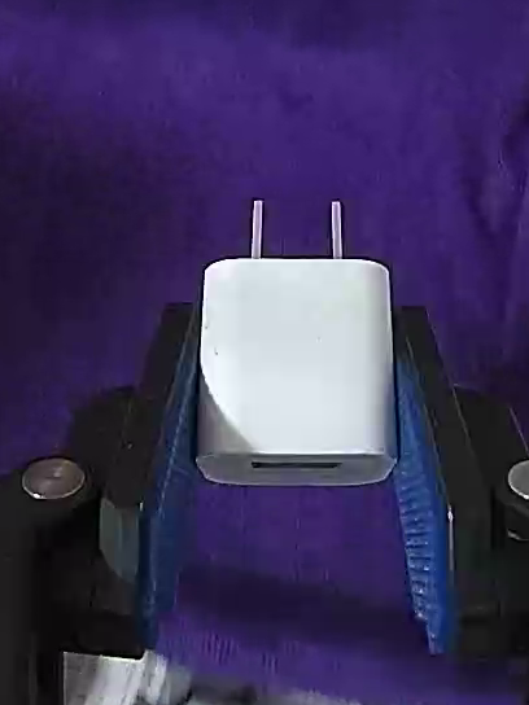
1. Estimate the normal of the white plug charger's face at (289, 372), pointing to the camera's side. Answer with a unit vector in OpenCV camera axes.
[-0.06, -0.21, -0.97]
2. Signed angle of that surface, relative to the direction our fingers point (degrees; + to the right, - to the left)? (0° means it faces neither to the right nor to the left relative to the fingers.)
-2
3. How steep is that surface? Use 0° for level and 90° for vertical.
9°.
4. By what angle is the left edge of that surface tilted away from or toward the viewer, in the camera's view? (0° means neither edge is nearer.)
Away from the viewer by 2°.
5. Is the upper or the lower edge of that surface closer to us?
The lower edge.
